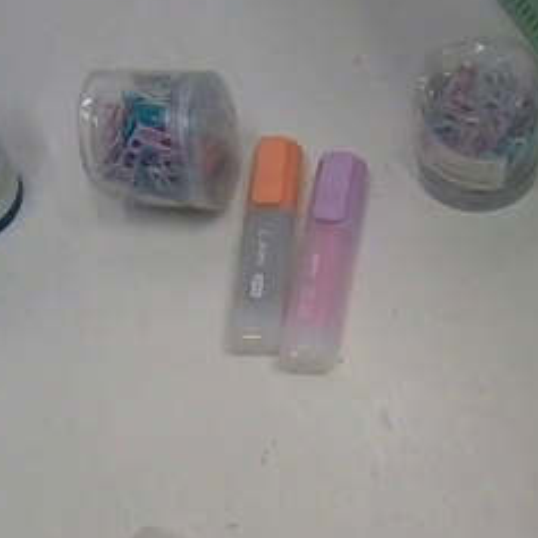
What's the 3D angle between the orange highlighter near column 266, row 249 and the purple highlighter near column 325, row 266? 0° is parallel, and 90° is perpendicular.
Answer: 4°
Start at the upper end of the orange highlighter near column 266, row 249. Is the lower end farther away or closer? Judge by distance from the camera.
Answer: closer
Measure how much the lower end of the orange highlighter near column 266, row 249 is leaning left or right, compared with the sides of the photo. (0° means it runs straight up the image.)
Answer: left by 8°
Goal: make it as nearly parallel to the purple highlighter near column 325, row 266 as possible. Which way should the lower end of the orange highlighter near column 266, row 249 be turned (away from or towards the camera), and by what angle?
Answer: turn it away from the camera by 1°
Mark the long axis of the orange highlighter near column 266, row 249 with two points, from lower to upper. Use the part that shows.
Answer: column 251, row 355 and column 281, row 136
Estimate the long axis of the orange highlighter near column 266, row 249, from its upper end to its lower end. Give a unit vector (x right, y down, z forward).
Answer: [-0.13, 0.81, -0.57]
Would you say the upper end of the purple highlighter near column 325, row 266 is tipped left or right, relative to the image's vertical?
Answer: right
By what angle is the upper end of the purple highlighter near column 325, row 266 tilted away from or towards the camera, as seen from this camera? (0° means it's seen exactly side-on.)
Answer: away from the camera by 35°
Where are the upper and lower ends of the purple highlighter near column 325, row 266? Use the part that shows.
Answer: column 347, row 152 and column 305, row 374
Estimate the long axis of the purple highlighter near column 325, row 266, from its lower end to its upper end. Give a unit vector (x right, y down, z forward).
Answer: [0.20, -0.81, 0.56]
